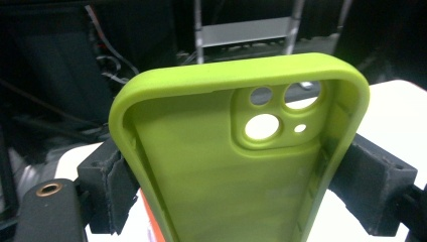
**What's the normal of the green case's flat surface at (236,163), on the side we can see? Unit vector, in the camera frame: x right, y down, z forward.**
(0.06, 0.54, -0.84)

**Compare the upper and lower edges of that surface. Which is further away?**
Lower

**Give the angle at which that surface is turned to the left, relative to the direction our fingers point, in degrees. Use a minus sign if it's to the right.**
-4

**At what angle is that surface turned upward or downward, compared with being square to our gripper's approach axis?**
14 degrees down

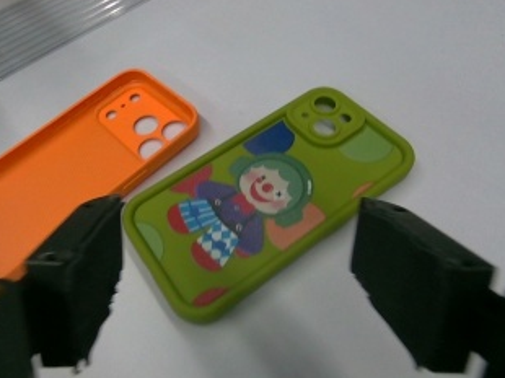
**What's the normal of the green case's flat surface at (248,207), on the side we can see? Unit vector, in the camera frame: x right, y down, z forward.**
(0.01, -0.51, -0.86)

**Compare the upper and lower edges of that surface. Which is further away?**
Upper

